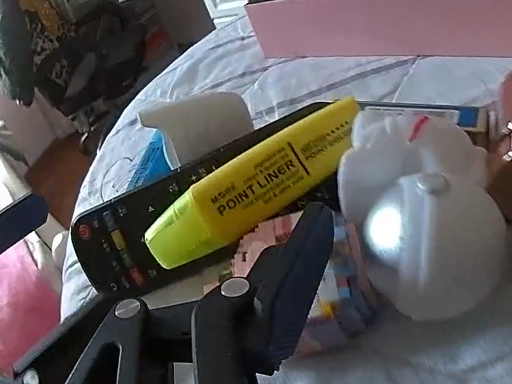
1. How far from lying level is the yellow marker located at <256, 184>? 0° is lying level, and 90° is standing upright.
3°
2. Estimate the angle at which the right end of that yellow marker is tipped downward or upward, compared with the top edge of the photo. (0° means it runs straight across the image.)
Up by 35°
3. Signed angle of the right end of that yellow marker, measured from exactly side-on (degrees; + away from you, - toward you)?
-3
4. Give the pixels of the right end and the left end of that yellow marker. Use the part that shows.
<362, 111> and <155, 258>
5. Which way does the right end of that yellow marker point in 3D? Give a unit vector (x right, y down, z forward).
[0.82, -0.57, -0.06]
